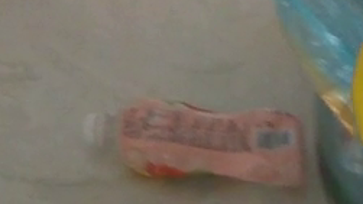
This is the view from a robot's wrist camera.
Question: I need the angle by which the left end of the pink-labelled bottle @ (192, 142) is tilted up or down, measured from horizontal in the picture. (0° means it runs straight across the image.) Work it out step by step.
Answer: Ends: left (84, 133); right (304, 150)
Result: up by 4 deg

